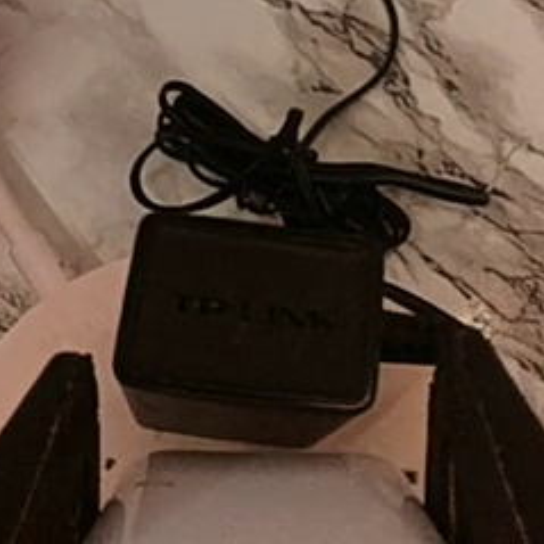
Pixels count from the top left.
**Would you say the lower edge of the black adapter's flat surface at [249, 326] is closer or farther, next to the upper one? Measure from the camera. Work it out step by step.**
Normal (right, down, forward): [0.06, -0.27, -0.96]
Result: closer

